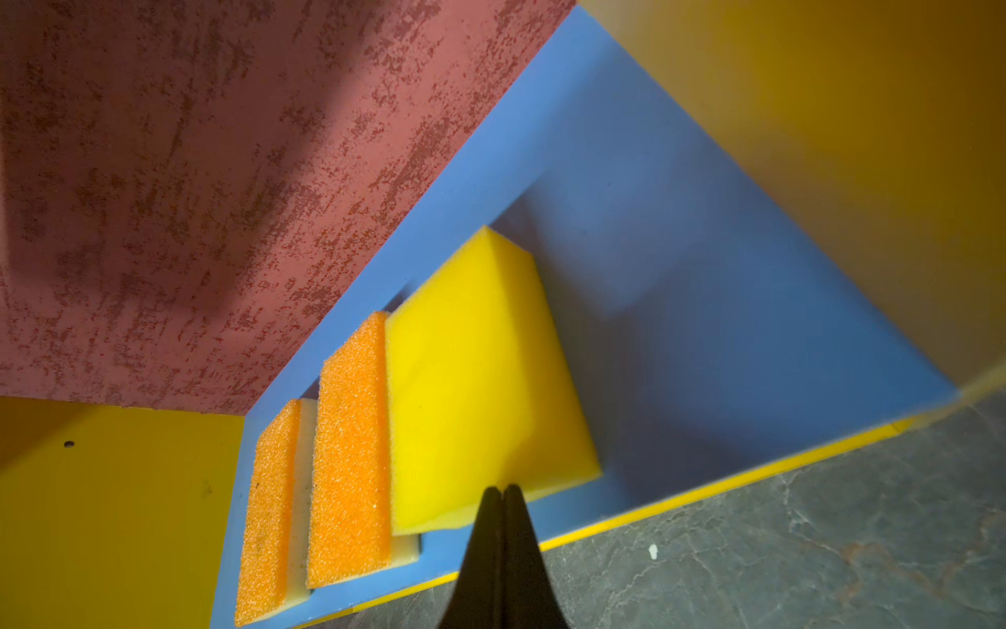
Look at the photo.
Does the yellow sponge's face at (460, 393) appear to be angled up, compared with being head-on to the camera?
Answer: yes
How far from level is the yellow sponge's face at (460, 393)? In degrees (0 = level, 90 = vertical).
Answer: 1 degree
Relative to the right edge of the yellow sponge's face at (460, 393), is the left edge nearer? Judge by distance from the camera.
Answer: no
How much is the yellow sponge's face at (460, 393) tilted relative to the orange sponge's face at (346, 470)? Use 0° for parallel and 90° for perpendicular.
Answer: 1 degree
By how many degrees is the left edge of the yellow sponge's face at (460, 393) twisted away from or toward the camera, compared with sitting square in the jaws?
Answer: away by 43 degrees
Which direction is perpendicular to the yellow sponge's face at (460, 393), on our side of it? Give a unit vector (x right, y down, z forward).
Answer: (-0.66, -0.26, -0.70)
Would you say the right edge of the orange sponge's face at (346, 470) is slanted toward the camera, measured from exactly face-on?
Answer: yes
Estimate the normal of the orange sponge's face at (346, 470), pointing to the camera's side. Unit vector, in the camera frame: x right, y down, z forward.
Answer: (-0.67, -0.26, -0.69)
